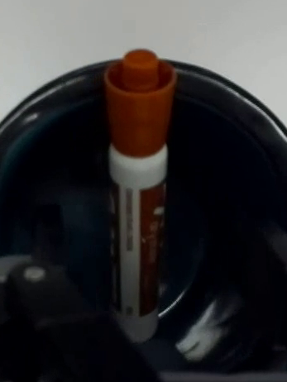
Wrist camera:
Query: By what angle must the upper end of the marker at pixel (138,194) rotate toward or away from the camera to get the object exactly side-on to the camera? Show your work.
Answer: Ends: upper (139,49); lower (137,342)
Axis, lower to upper (right, down, forward): x=0.01, y=-0.72, z=-0.70
Result: Turn it away from the camera by 48°
